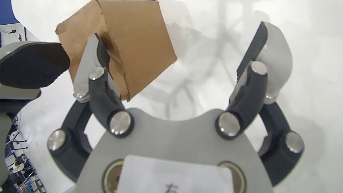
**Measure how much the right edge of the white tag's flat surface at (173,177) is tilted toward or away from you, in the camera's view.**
2 degrees toward

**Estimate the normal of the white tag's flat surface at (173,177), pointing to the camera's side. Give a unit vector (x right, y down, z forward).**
x=-0.04, y=-0.44, z=-0.90

